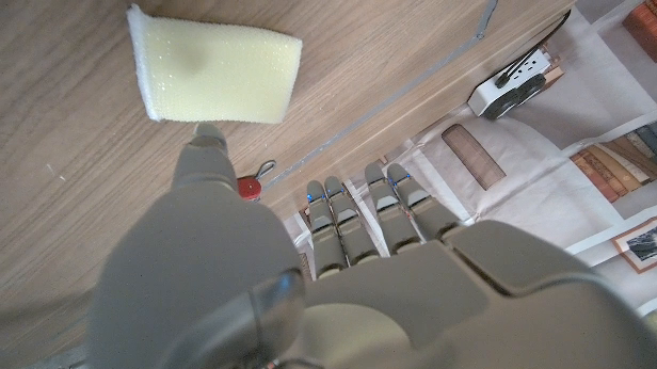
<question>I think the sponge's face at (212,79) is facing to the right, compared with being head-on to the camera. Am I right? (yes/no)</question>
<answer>yes</answer>
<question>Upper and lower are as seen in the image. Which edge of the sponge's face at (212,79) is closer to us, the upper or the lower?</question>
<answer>the upper edge</answer>
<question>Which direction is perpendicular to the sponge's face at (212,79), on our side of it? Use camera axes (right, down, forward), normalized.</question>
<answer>[0.46, 0.82, -0.35]</answer>
